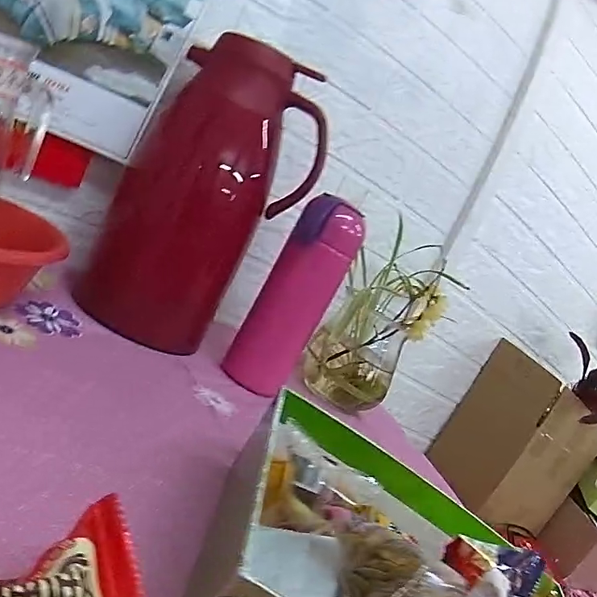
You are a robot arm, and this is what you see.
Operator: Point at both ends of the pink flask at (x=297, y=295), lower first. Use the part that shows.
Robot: (x=244, y=388) and (x=346, y=201)
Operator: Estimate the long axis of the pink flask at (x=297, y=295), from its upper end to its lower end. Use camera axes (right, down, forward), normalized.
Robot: (-0.49, 0.85, 0.16)
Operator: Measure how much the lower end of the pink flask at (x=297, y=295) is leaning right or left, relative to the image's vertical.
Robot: 29° left
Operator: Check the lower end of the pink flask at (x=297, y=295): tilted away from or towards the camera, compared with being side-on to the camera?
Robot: away
